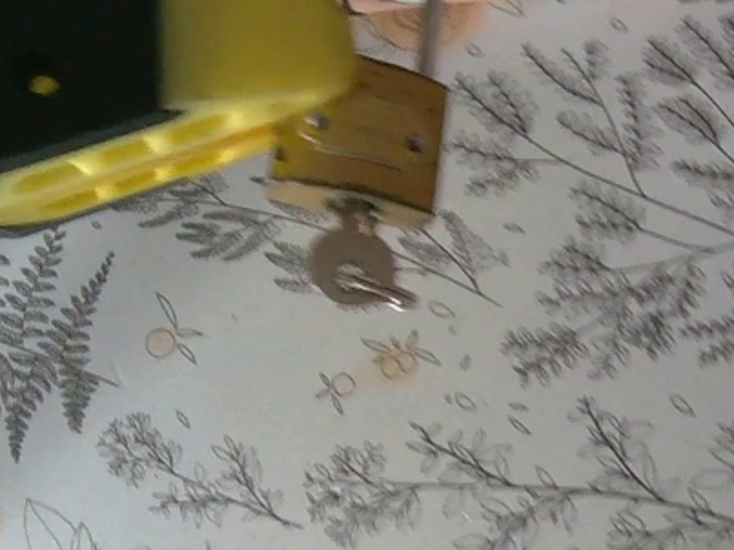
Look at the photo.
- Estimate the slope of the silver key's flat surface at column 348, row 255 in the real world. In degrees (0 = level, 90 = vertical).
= 15 degrees.
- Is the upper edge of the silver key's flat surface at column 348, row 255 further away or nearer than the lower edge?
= Further away.
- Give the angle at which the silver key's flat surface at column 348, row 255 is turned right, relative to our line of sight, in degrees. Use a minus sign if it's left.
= -2
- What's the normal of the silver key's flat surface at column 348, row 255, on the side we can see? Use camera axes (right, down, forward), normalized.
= x=-0.02, y=-0.15, z=-0.99
